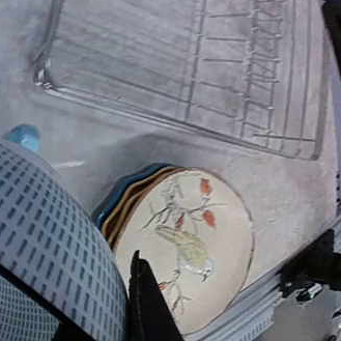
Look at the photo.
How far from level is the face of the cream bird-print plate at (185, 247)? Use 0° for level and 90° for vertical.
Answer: 8 degrees
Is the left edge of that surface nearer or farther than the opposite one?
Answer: nearer
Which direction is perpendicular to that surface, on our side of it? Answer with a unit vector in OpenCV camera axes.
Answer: [0.57, 0.00, -0.82]
